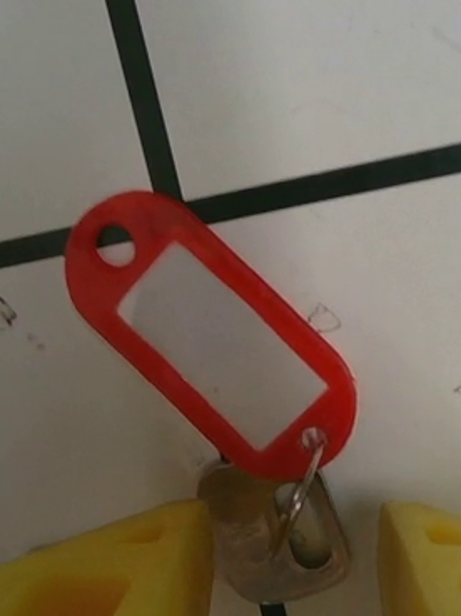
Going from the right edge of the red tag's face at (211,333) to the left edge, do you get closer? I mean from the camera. no
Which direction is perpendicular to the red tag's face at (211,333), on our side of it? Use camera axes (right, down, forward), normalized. x=-0.20, y=0.25, z=-0.95
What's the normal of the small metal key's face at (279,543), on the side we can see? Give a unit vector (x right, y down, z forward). x=-0.20, y=0.22, z=-0.95
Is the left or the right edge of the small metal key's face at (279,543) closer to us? the right edge
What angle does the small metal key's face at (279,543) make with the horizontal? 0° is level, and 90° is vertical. 2 deg
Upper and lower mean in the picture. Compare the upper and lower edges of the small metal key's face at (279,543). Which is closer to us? the upper edge
